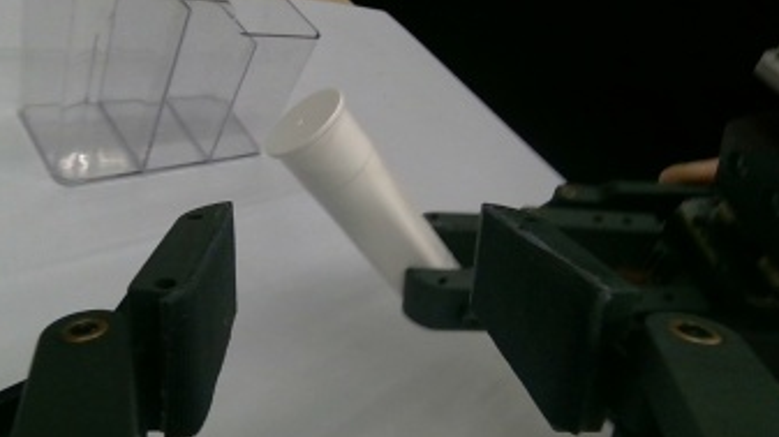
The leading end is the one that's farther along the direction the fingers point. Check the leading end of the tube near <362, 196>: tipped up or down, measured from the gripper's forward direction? down
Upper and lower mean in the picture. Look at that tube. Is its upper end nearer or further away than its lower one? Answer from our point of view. nearer
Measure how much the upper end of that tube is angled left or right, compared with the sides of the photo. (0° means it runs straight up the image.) 38° left
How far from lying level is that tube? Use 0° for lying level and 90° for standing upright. 31°
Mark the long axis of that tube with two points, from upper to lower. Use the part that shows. <292, 107> and <432, 285>
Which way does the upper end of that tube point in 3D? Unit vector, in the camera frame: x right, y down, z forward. x=-0.47, y=-0.62, z=-0.63
